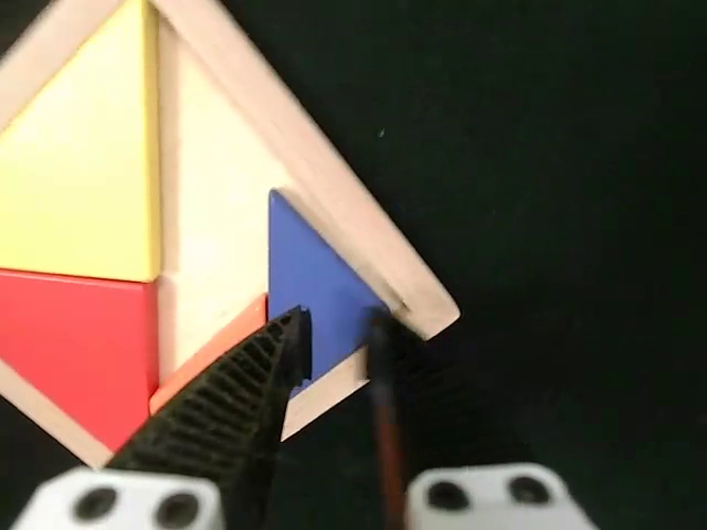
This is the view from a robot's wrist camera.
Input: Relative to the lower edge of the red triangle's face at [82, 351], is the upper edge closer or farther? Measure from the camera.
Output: Closer
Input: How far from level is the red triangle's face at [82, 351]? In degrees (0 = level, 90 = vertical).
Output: 2 deg
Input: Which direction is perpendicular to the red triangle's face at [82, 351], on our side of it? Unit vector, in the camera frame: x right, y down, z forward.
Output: (0.02, 0.35, -0.94)
